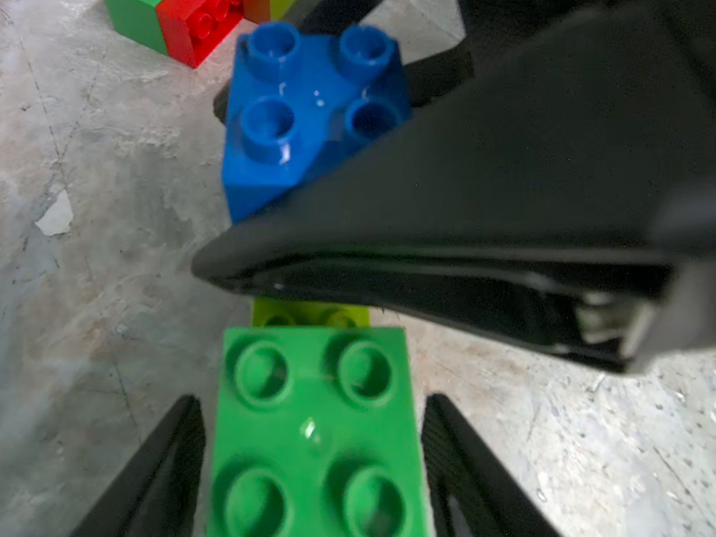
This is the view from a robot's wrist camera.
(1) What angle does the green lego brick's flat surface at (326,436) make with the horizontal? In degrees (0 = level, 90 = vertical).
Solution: 10 deg
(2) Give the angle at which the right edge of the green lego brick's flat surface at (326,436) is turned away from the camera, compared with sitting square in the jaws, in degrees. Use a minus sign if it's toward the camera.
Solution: 4
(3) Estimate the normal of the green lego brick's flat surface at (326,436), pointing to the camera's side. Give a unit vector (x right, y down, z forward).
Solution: [0.17, -0.20, -0.97]
